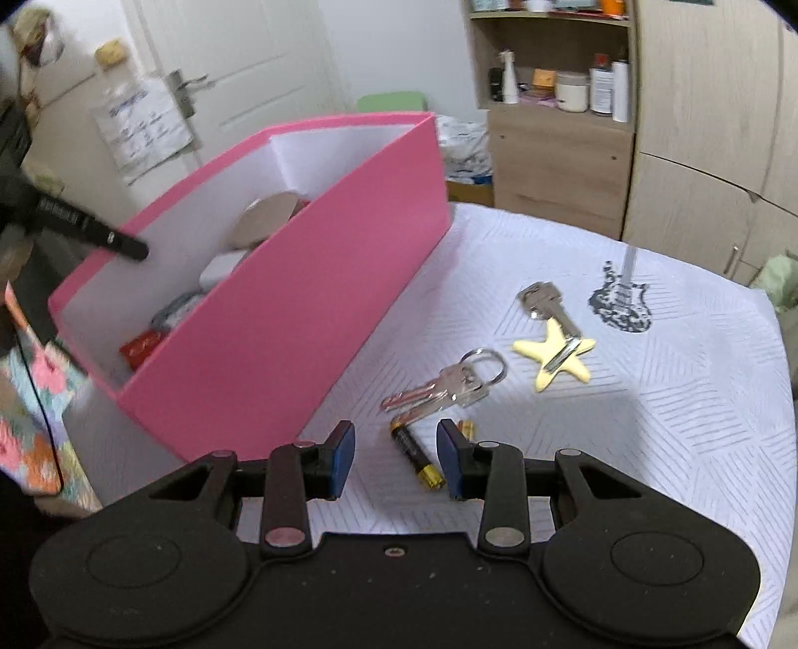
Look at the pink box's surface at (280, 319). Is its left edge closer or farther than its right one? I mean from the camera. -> Closer
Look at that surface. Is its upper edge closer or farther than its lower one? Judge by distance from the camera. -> Closer
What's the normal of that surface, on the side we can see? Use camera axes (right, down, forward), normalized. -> (0.84, 0.23, -0.48)
